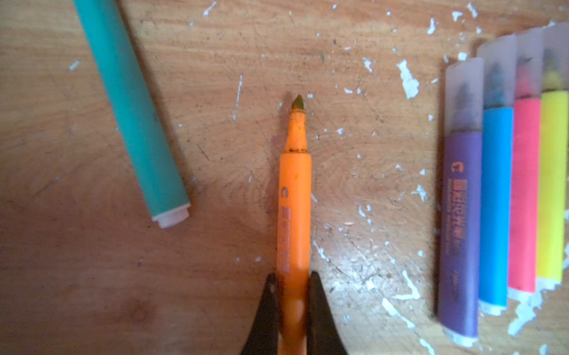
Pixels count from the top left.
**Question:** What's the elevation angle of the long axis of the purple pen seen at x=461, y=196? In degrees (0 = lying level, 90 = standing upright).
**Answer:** 1°.

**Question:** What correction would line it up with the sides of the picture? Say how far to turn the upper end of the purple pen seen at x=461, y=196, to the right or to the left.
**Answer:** Turn it 1° left.

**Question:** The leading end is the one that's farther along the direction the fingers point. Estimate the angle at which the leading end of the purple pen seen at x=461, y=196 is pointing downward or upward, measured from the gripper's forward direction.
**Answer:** 61° up.

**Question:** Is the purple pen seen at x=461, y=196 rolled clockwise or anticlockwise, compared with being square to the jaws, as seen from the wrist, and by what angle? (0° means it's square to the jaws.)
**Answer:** 5° clockwise.

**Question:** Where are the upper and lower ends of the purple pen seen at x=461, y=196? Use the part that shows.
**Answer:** x=463, y=60 and x=457, y=344

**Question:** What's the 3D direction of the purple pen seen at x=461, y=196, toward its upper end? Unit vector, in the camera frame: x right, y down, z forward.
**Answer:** [0.07, -1.00, 0.02]

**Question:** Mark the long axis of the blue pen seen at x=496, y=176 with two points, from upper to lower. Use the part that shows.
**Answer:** x=501, y=37 and x=492, y=315

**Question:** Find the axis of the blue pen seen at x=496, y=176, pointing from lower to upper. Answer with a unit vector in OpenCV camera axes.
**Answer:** [0.10, -0.99, 0.02]

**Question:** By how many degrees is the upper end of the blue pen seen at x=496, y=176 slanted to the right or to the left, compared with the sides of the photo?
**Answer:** 2° right.

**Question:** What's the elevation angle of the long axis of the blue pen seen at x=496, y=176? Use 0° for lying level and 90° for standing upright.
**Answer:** 1°.

